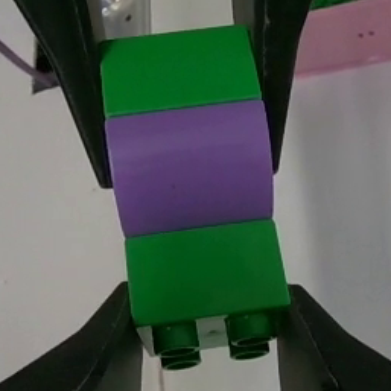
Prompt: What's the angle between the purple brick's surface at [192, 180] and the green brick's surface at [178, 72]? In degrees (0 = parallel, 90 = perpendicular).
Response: 51°

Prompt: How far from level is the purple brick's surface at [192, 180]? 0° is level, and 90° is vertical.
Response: 51°

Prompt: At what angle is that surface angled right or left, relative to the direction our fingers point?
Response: right by 7°

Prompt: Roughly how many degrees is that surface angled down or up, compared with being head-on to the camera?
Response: down by 22°

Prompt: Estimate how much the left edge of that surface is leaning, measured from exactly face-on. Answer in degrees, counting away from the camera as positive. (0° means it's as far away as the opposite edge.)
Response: -5

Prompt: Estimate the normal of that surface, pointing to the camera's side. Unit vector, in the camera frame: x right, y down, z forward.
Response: (0.08, 0.40, -0.91)

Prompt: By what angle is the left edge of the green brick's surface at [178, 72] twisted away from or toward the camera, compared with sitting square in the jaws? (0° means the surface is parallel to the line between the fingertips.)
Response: 0°

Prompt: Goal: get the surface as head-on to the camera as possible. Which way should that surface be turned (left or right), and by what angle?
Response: turn it right by 4°

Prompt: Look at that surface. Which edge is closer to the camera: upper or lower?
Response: lower

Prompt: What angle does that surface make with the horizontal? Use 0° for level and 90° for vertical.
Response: 29°

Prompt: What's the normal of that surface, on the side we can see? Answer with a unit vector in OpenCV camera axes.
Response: (-0.04, -0.45, -0.89)

